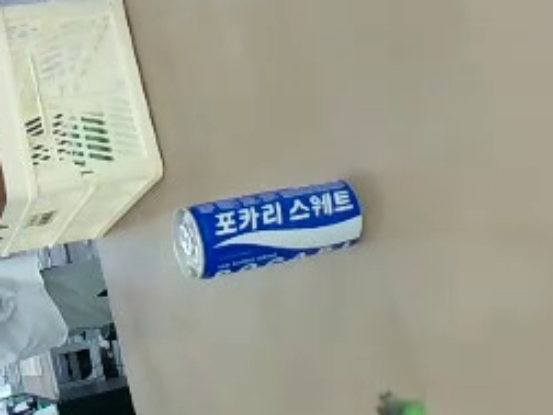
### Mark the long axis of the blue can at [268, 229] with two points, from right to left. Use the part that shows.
[361, 209] and [175, 249]

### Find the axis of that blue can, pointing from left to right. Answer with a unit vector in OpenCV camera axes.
x=0.92, y=-0.19, z=0.33

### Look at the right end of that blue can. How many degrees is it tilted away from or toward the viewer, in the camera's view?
19° away

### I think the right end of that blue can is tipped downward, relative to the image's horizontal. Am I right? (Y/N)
N

